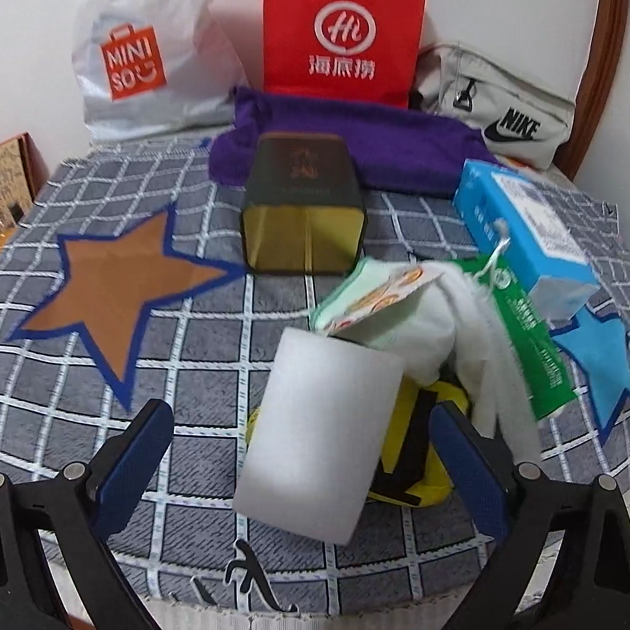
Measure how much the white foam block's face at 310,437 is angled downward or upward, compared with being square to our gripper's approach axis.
Up by 31 degrees
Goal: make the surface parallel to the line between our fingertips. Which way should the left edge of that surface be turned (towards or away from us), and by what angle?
Turn it towards us by 6 degrees
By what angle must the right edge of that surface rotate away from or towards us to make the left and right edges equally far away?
Turn it away from us by 4 degrees
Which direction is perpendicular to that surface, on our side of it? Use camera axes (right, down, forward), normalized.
(-0.05, -0.26, -0.96)
